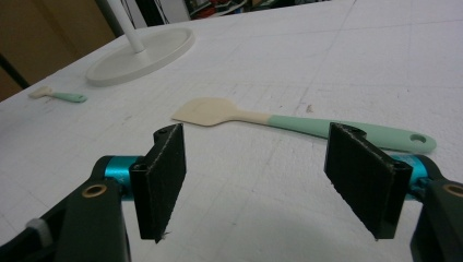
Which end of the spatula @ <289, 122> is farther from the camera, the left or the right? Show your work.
Ends: left <173, 106>; right <437, 142>
Axis, right to left (right, down, forward): [-0.80, -0.15, 0.59]
Result: the left end
